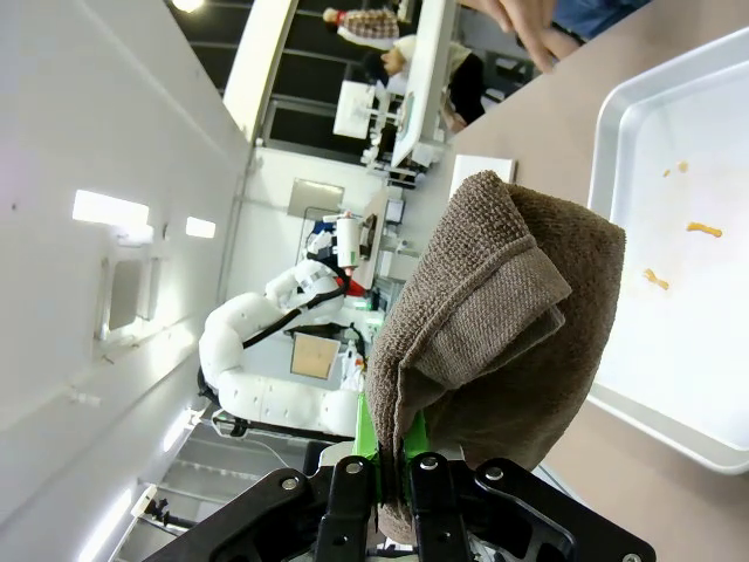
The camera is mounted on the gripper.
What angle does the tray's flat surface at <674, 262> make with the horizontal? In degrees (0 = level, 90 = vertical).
2°
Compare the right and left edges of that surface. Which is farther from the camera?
left
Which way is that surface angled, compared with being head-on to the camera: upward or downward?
up
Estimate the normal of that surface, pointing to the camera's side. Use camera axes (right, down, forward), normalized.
(-0.97, -0.18, -0.15)
